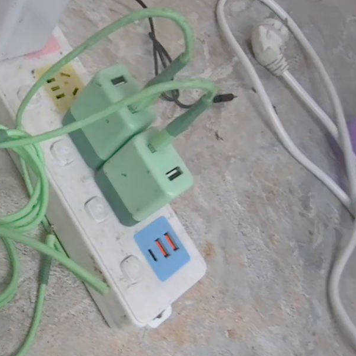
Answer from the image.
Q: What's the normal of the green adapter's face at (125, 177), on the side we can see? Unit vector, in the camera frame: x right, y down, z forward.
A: [-0.53, 0.33, -0.78]
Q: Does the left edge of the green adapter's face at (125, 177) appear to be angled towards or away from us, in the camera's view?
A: away
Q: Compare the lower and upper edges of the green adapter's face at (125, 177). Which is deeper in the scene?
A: lower
